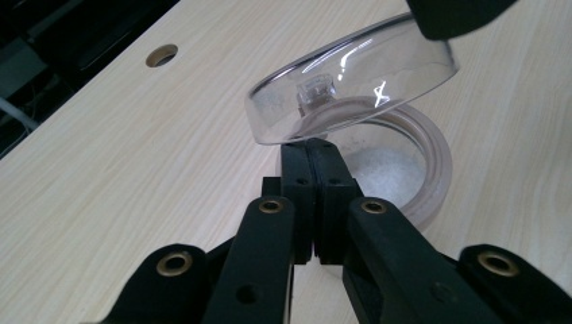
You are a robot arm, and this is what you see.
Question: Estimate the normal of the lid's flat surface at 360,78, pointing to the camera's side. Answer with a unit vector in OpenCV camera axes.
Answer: x=-0.28, y=0.15, z=-0.95

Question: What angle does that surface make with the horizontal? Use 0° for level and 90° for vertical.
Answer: 41 deg

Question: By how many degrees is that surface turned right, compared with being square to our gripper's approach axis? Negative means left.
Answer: -17

